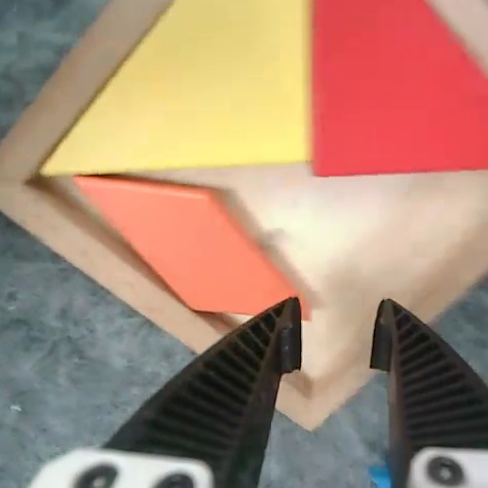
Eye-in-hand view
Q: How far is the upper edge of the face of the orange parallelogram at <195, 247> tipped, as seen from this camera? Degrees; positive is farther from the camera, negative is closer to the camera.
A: -23
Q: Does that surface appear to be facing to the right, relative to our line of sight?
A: No
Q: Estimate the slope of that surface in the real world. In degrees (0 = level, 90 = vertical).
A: 5°
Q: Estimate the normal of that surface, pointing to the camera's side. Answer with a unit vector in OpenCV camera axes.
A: [-0.16, 0.37, -0.91]
